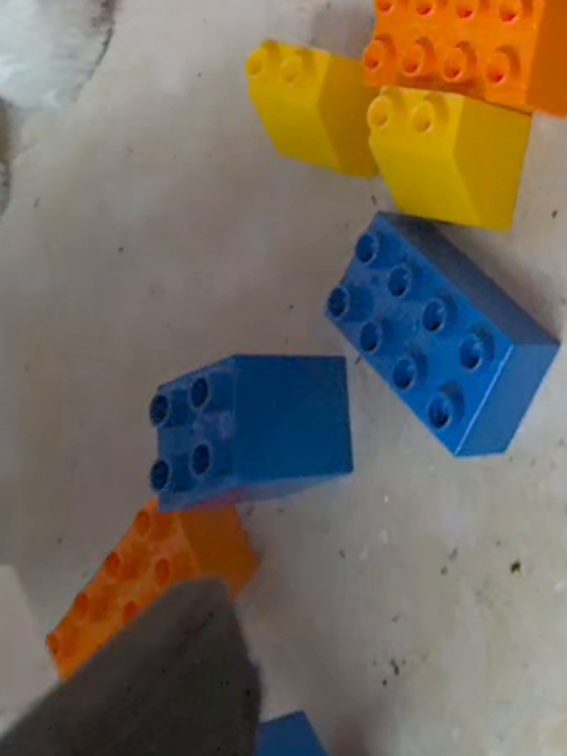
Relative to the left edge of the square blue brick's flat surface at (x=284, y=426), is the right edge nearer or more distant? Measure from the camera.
More distant.
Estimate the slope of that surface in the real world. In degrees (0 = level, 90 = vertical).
86 deg.
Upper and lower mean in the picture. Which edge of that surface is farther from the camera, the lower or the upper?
Upper.
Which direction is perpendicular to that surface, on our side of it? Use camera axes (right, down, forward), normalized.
(0.59, -0.21, -0.78)
